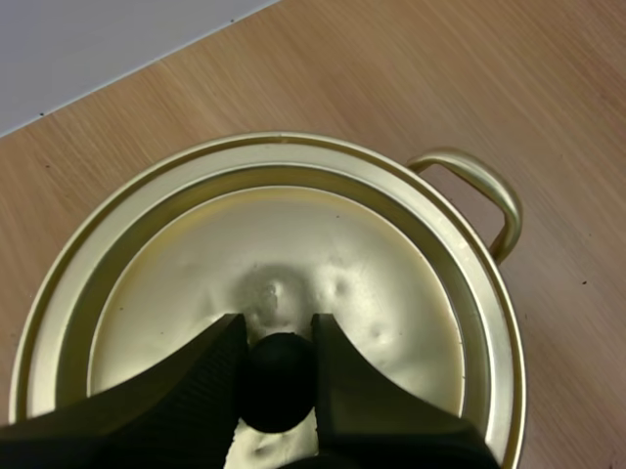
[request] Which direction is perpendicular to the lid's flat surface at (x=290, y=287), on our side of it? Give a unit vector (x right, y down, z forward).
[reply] [0.03, -0.14, -0.99]
